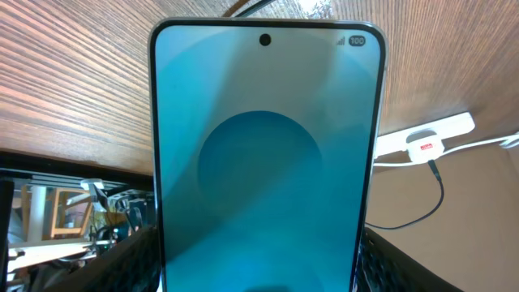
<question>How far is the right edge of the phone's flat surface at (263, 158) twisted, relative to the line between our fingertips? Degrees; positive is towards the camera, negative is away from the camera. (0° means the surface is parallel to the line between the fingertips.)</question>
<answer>0</answer>
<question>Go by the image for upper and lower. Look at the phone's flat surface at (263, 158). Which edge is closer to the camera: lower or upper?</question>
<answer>the upper edge</answer>
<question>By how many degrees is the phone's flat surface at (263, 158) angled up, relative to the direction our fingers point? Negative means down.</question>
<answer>8</answer>
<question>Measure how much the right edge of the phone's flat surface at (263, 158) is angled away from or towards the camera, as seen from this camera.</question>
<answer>0°</answer>
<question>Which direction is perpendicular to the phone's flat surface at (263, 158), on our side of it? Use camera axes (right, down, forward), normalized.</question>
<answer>x=-0.01, y=0.31, z=-0.95</answer>
